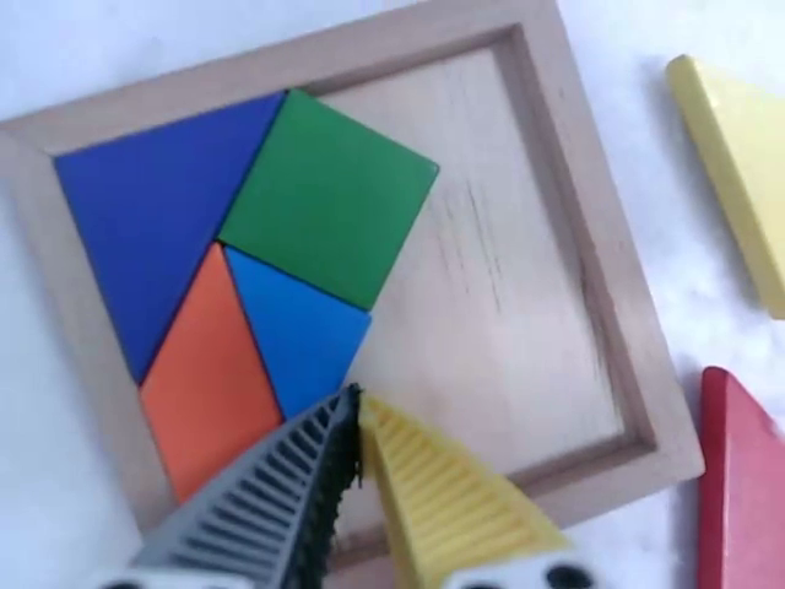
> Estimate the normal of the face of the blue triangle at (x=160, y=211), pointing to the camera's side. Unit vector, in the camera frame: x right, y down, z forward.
(0.09, 0.03, -1.00)
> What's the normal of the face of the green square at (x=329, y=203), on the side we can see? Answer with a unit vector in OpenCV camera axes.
(0.12, 0.03, -0.99)
